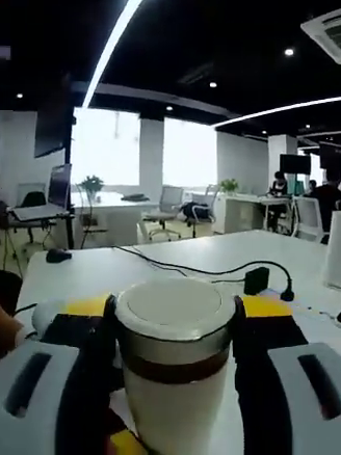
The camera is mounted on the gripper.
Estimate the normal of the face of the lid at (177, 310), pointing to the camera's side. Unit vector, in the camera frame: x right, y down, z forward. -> [-0.03, -0.94, -0.33]
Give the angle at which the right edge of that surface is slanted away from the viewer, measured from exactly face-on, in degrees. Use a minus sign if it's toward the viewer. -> -1
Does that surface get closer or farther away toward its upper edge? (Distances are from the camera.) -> Farther away.
